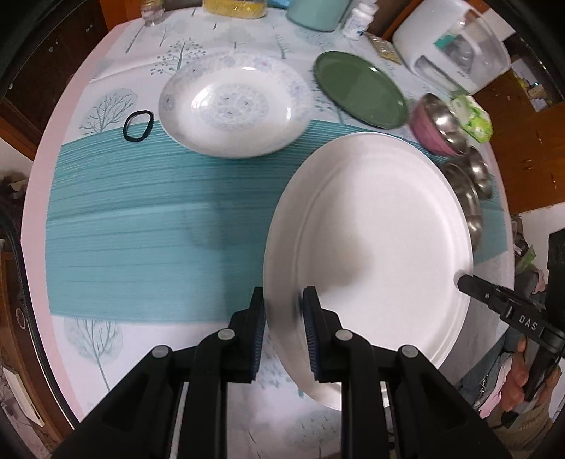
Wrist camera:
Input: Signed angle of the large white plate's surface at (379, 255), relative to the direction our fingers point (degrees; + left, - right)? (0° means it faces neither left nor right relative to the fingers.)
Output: -14
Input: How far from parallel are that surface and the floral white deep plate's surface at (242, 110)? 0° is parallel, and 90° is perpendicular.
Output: 8 deg.
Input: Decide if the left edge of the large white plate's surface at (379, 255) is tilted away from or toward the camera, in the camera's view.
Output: Toward the camera.
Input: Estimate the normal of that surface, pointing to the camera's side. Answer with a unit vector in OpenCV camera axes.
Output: x=0.25, y=-0.05, z=-0.97
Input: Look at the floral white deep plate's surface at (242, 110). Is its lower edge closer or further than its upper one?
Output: Closer.
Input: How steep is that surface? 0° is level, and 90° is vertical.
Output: 1 deg.
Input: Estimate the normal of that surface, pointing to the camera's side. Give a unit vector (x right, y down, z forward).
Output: x=0.25, y=-0.19, z=-0.95
